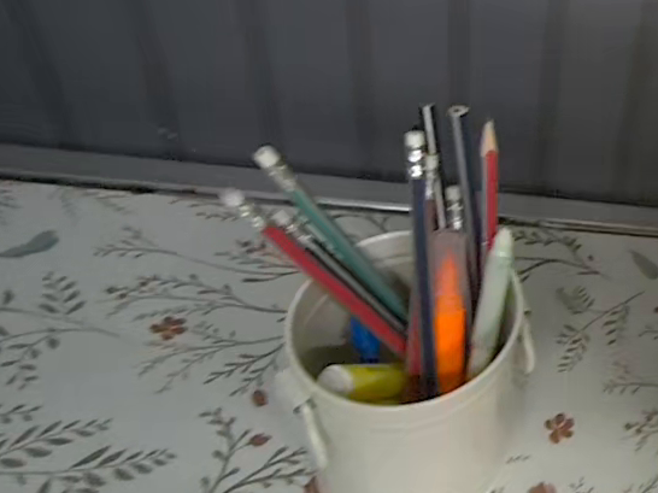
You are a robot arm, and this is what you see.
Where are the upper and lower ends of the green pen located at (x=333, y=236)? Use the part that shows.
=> (x=255, y=149) and (x=406, y=318)
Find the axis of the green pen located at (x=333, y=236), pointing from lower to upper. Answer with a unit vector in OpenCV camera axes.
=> [-0.56, -0.68, -0.47]
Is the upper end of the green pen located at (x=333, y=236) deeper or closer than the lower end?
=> closer
